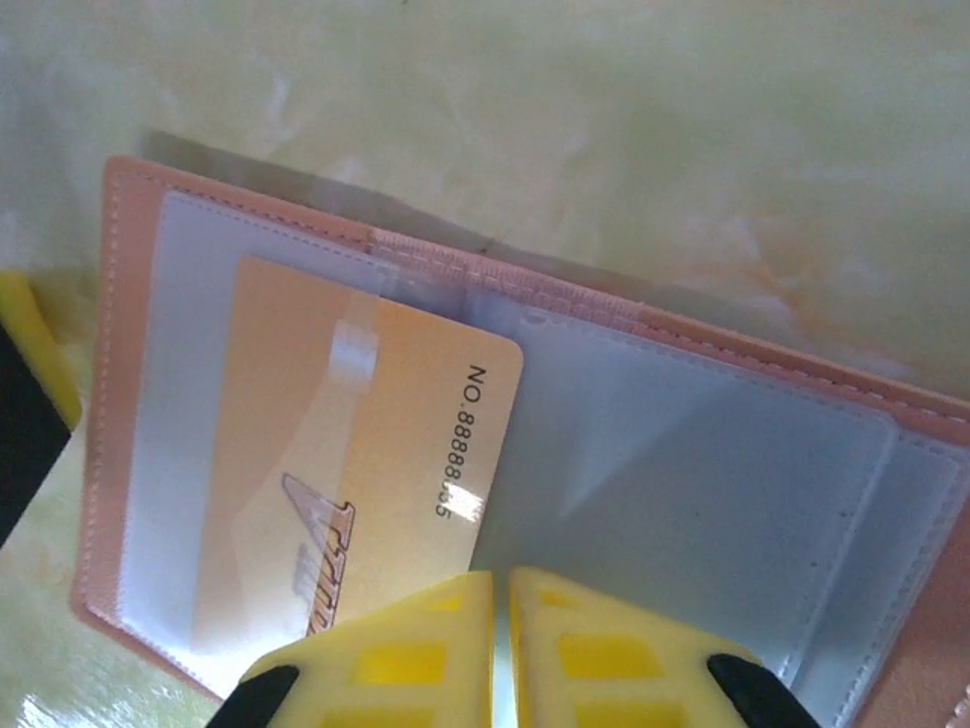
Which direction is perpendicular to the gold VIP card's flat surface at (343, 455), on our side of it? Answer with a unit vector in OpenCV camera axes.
x=-0.35, y=0.14, z=-0.93
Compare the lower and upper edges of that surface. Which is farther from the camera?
lower
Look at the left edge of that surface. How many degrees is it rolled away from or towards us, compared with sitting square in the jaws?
20 degrees away
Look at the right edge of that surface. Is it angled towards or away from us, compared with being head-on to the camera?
towards
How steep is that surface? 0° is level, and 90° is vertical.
1 degree
